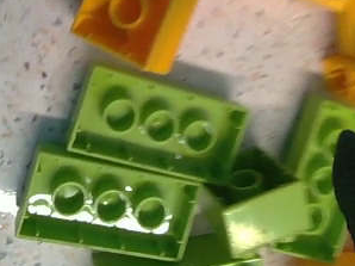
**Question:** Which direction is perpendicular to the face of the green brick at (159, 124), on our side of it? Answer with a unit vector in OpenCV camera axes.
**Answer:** [0.31, 0.31, -0.90]

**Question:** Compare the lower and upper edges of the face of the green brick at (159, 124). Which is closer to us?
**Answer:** Upper.

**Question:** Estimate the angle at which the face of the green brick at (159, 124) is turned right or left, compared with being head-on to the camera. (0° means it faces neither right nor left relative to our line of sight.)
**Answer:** Right by 17°.

